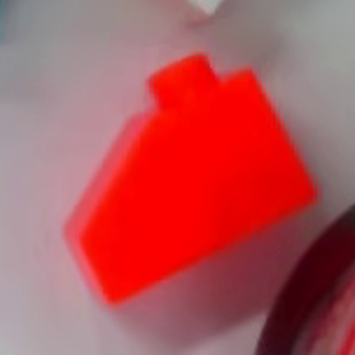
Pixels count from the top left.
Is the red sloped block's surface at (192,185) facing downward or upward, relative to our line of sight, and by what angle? down by 1 deg
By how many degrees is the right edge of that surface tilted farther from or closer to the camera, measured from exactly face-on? farther by 10 deg
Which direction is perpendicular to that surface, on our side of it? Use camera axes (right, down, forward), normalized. [0.17, 0.02, -0.98]
